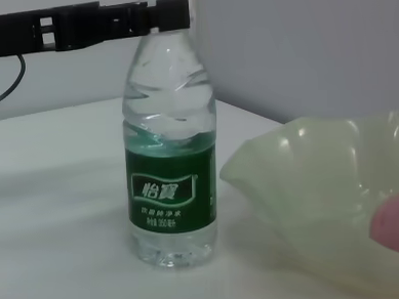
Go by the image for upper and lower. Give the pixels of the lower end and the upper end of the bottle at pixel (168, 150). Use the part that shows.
(177, 267) and (161, 32)

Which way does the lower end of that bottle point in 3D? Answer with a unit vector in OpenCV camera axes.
(0.06, 0.96, 0.26)

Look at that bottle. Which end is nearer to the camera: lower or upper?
Upper.

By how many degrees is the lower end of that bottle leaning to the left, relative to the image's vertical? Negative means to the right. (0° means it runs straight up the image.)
-4

